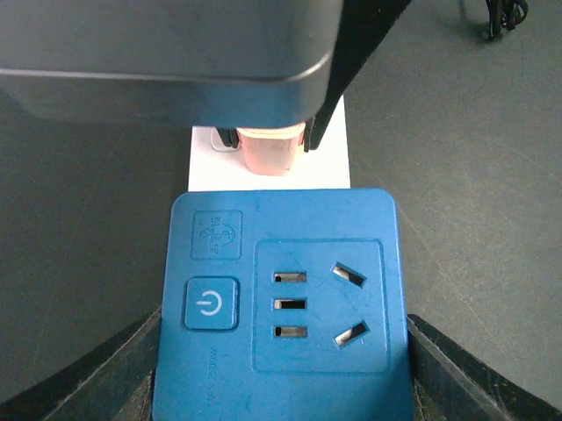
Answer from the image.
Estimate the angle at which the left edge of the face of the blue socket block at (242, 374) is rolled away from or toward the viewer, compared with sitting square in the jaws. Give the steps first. Normal (right, down, forward): [-0.06, -0.26, -0.96]
Line between the fingertips: [1.00, 0.00, -0.02]
Result: away from the viewer by 3 degrees
